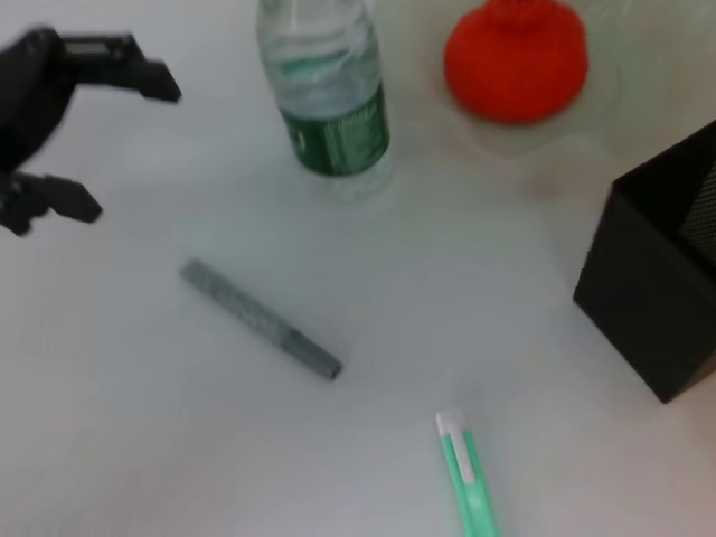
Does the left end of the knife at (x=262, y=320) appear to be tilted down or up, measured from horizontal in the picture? up
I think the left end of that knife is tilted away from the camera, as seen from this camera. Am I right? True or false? true
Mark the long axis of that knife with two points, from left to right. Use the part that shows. (x=184, y=264) and (x=338, y=374)
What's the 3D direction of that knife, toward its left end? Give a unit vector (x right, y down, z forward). [-0.78, -0.49, 0.40]
